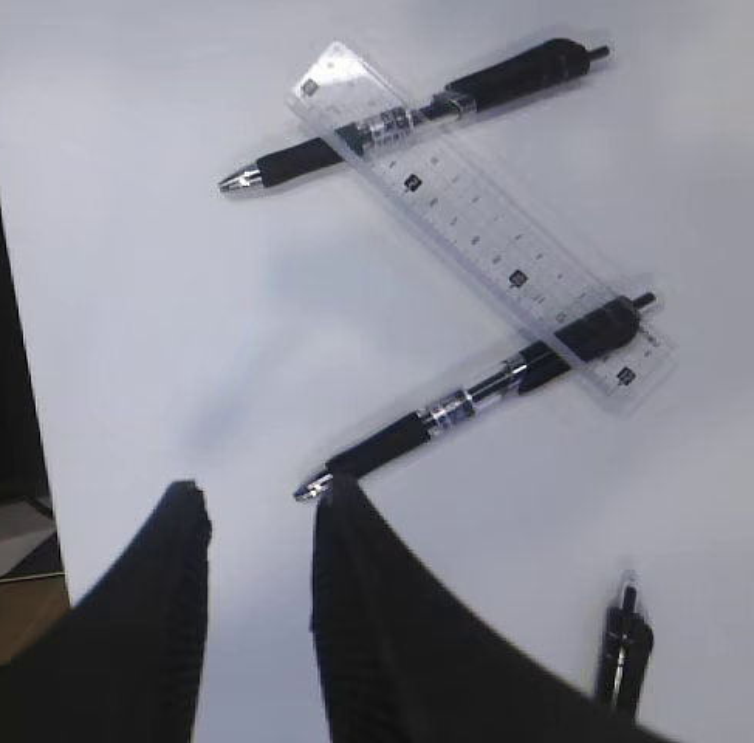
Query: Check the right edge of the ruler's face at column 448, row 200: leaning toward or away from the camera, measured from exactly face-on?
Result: Away from the camera.
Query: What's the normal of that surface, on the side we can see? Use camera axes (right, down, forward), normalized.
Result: [0.09, 0.04, -1.00]
